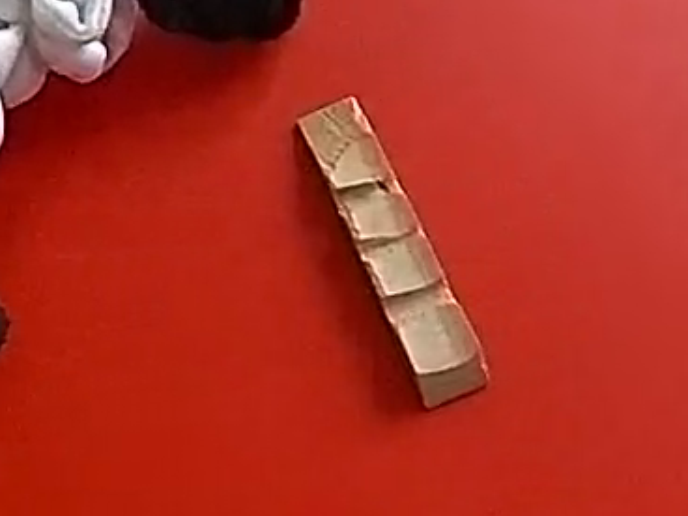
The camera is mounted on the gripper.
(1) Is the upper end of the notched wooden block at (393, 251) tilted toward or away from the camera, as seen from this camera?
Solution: Away from the camera
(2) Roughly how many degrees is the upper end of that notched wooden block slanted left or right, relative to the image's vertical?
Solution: Left by 26 deg
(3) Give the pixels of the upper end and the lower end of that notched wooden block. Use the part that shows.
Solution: (323, 106) and (463, 396)
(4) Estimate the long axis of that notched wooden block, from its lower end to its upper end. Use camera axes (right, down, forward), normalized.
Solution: (-0.38, -0.84, 0.38)
